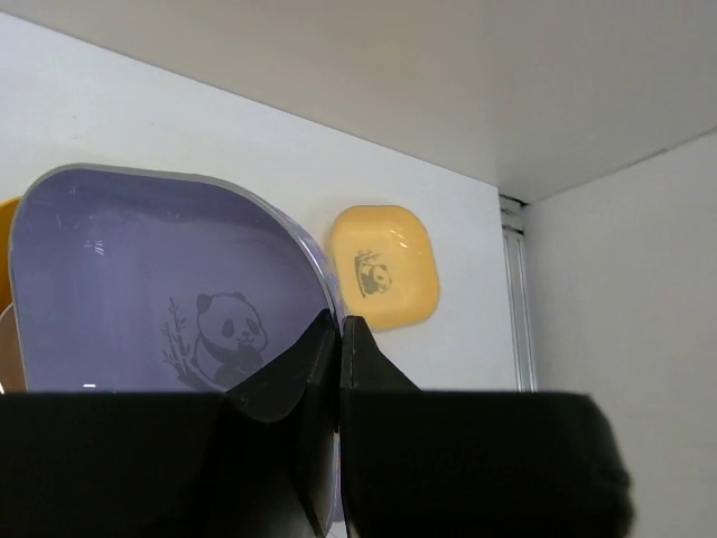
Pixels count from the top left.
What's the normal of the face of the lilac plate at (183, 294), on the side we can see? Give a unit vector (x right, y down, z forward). x=-0.17, y=0.18, z=-0.97
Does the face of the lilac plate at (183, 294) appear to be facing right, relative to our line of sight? No.
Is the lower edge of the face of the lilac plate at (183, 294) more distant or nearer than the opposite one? More distant.
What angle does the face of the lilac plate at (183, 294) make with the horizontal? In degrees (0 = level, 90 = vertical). 49 deg.
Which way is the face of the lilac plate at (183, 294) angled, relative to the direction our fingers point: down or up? Up.
